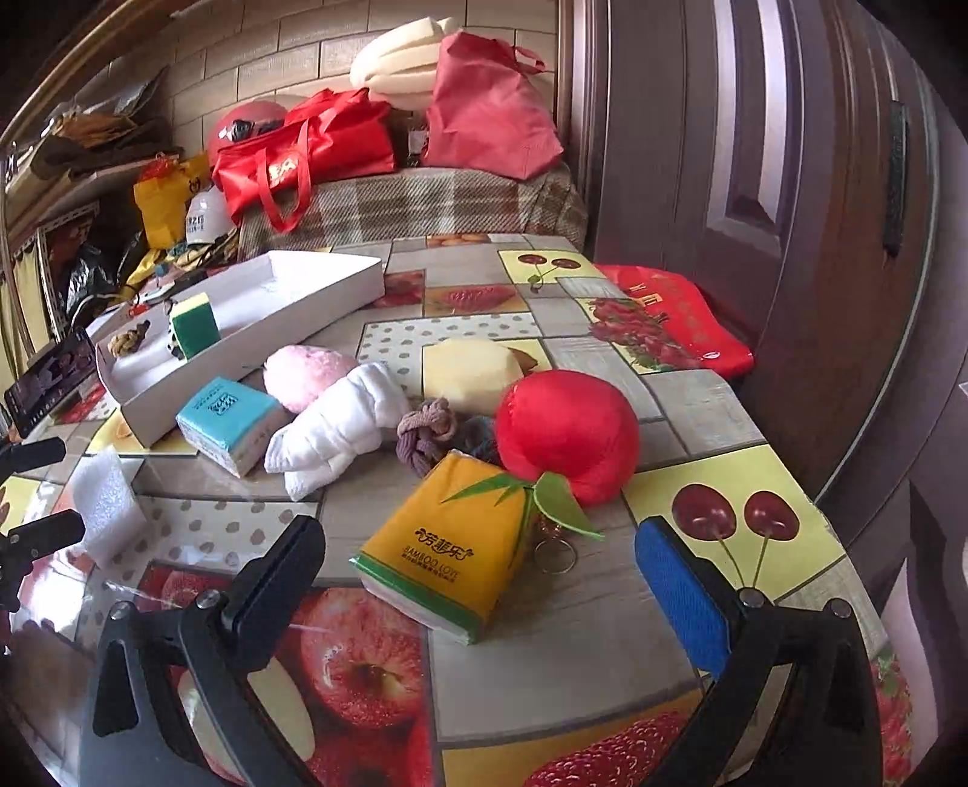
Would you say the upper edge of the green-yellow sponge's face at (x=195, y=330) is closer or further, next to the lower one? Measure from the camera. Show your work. Normal (right, down, forward): [0.64, 0.53, -0.56]
Result: Closer.
